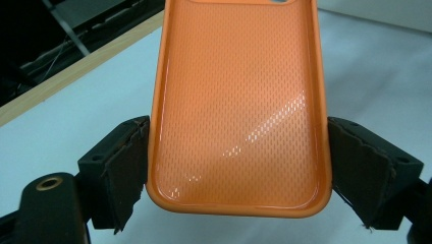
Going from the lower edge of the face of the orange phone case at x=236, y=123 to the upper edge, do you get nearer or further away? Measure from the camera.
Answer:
further away
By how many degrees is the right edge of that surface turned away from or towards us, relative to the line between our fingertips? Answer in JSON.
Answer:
{"direction": "towards", "degrees": 2}
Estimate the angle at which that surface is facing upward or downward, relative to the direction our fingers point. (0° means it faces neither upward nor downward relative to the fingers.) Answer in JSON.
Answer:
{"direction": "up", "degrees": 33}
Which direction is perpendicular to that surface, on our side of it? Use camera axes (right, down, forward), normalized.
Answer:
x=-0.04, y=-0.27, z=-0.96
